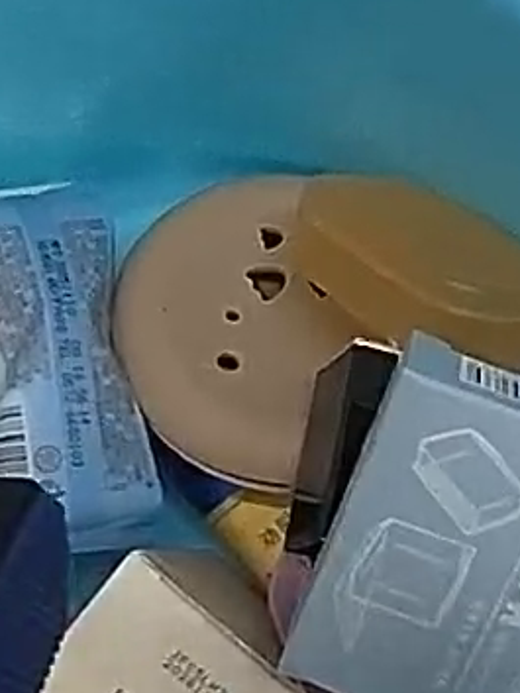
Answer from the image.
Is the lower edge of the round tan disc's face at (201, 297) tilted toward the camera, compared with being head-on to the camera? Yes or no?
Yes.
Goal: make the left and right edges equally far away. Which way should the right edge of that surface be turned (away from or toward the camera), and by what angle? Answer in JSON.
{"turn": "toward", "degrees": 1}
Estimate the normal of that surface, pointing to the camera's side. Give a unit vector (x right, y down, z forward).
[0.05, -0.44, -0.90]
